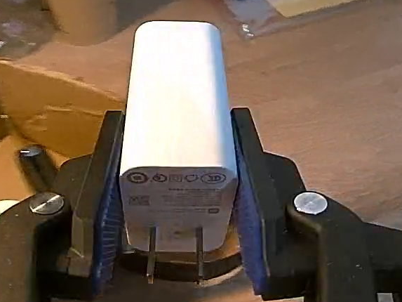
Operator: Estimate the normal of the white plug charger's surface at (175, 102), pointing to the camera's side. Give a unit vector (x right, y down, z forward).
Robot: (0.04, -0.60, -0.80)
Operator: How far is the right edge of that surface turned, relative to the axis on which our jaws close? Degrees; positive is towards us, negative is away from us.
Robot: 0
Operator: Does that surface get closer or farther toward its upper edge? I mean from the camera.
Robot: Farther.
